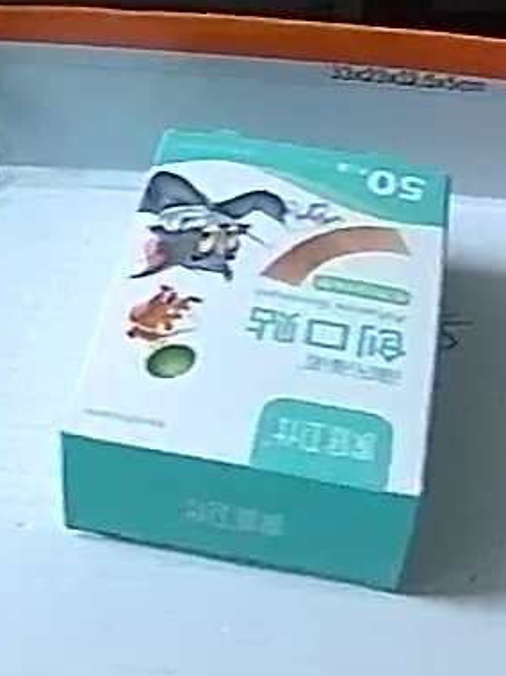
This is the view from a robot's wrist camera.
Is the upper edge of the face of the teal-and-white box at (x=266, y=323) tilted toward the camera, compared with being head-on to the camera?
No.
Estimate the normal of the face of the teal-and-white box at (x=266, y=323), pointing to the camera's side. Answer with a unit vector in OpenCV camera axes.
(0.06, -0.71, -0.71)
